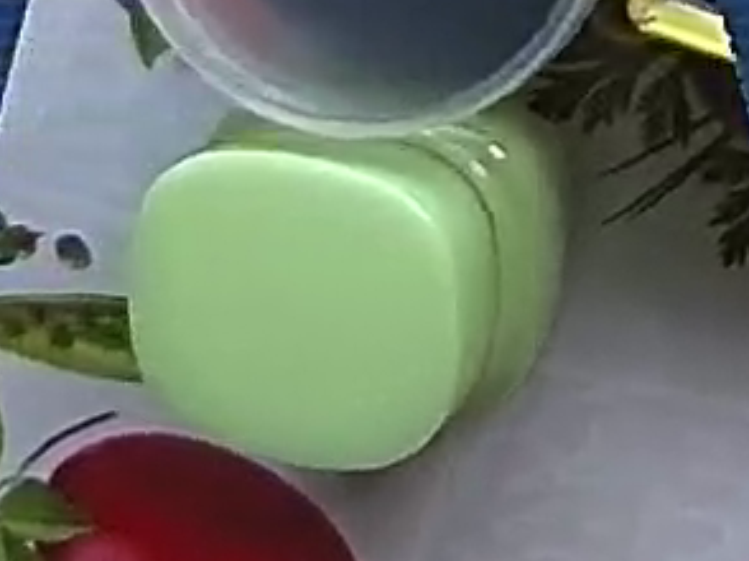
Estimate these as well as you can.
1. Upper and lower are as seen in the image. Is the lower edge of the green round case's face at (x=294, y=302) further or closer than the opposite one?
further
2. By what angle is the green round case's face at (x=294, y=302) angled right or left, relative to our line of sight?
24° left
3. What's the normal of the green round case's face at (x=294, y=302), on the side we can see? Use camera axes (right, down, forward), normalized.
(-0.33, 0.29, -0.90)
